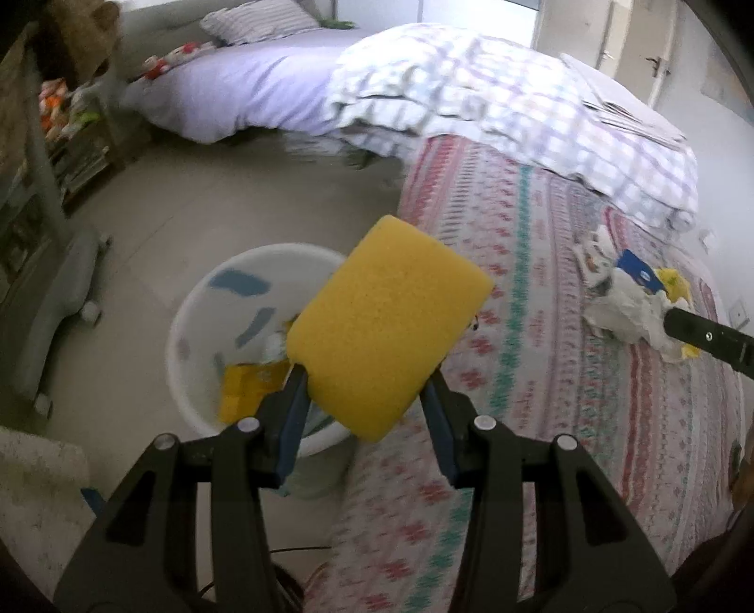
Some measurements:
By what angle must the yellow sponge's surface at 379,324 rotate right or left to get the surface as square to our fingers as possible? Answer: Turn it 6 degrees right
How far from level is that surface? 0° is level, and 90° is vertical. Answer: 16 degrees
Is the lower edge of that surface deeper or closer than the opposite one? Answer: Closer
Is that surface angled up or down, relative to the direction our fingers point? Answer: Up
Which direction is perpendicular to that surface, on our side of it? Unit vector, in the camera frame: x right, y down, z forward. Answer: [-0.03, -0.29, -0.96]
